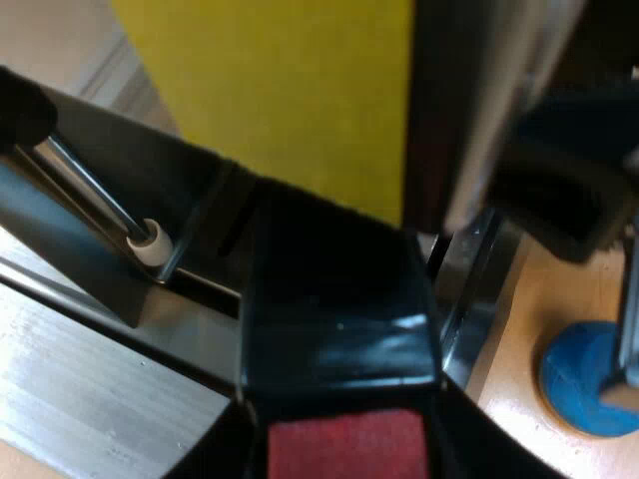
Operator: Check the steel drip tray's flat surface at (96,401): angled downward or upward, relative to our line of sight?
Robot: Up
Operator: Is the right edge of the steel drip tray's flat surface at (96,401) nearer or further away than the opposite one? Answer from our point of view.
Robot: Nearer
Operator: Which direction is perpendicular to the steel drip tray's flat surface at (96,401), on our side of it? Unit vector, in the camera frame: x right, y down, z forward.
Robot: (-0.08, -0.40, -0.91)
